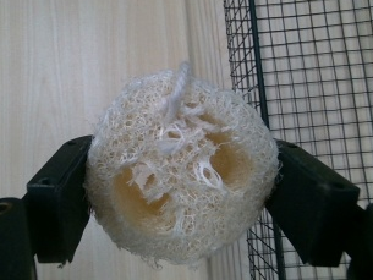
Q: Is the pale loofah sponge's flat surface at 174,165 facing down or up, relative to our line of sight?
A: down
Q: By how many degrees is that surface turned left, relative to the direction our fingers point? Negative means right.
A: 1
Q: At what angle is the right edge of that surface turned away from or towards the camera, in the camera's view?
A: away from the camera by 4°
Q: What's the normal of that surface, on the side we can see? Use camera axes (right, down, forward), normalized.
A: x=0.11, y=0.19, z=-0.98
